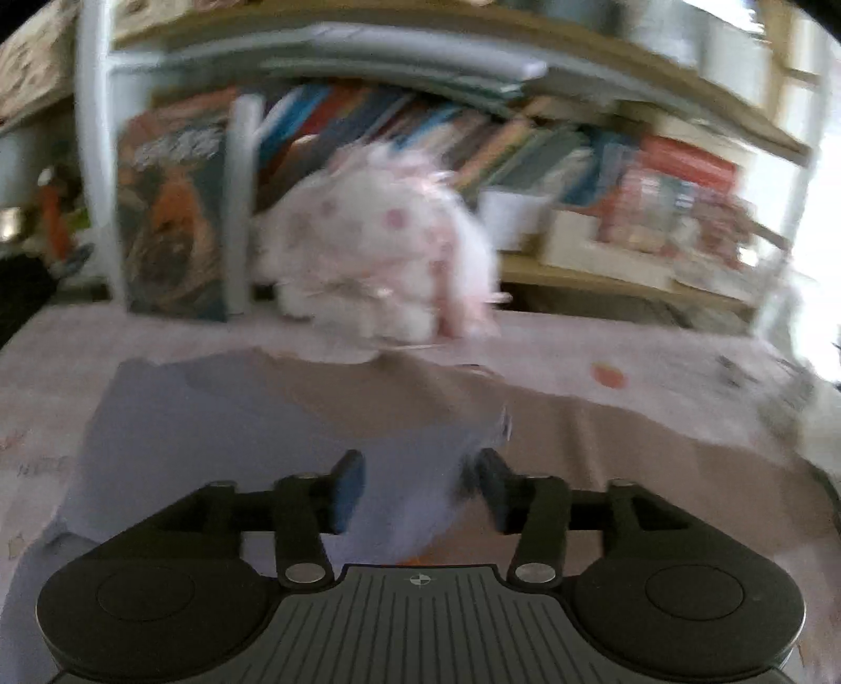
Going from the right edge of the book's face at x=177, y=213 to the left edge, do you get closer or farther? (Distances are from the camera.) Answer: farther
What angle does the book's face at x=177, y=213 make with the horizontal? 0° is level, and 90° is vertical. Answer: 78°
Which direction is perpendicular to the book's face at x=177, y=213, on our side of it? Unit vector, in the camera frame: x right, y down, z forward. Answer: (-0.16, 0.33, -0.93)
